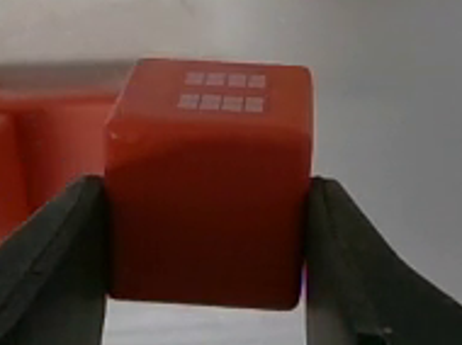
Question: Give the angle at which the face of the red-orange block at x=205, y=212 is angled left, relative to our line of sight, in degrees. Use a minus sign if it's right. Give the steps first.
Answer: Normal (right, down, forward): (-0.03, 0.38, -0.92)
Result: 3

